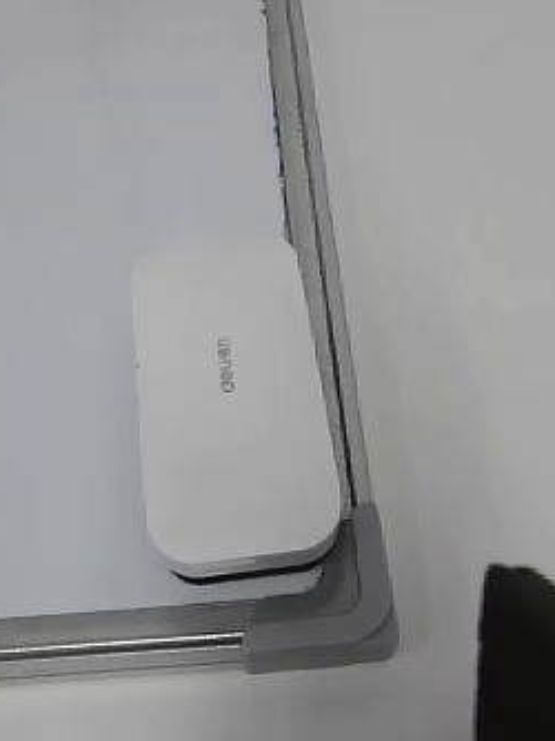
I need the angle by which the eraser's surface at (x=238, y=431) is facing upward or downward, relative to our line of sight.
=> 35° up
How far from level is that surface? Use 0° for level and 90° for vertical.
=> 2°
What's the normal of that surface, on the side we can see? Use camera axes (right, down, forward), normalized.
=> [-0.02, -0.62, -0.79]
